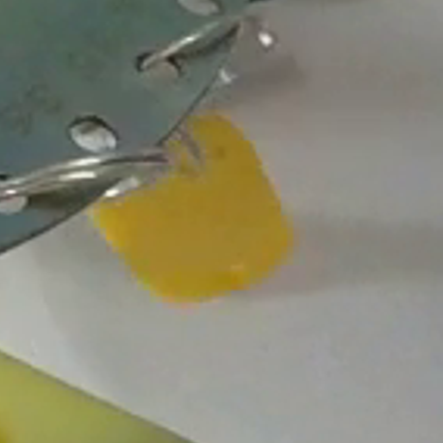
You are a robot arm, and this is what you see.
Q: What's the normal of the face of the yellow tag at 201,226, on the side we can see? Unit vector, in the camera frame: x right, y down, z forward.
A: [0.29, 0.10, -0.95]
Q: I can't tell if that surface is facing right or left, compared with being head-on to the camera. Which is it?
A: Right.
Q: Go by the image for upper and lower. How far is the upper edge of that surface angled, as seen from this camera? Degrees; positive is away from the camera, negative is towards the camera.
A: -6
